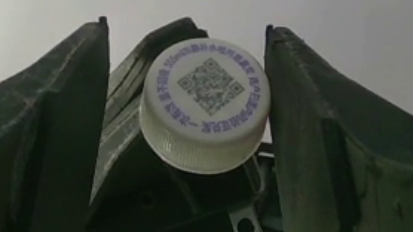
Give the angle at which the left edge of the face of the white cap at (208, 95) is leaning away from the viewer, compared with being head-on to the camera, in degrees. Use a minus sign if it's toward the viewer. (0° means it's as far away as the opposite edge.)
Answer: 1
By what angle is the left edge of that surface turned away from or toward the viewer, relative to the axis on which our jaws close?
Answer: 3 degrees away.
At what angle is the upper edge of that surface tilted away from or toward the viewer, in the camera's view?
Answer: 31 degrees away.
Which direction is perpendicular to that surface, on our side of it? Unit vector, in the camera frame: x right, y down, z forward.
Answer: (-0.02, -0.49, -0.87)
